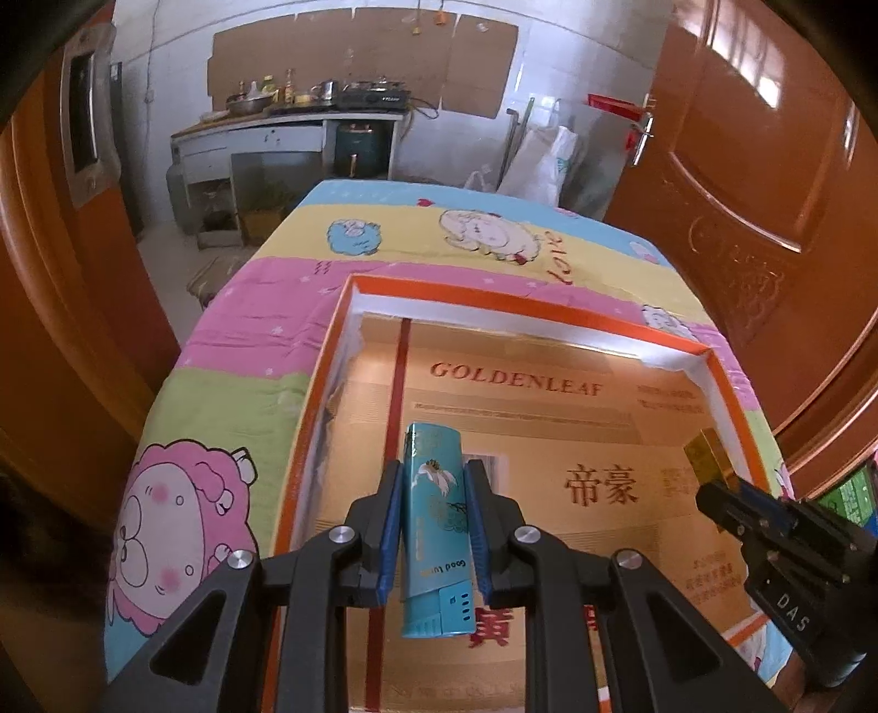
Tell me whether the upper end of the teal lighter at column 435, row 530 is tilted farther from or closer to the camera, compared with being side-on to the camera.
Farther
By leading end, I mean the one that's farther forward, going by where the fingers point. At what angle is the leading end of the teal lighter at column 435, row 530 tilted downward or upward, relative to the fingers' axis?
35° up
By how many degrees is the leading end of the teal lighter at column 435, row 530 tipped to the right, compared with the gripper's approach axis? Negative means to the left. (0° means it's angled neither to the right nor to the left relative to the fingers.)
-2
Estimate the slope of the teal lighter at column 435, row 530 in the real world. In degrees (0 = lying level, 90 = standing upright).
1°
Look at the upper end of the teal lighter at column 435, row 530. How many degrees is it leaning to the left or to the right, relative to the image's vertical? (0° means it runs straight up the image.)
2° left
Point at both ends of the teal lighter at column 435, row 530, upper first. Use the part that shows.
column 432, row 422 and column 438, row 637
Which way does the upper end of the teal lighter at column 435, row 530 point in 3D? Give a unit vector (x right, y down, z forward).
[-0.03, -0.72, 0.70]
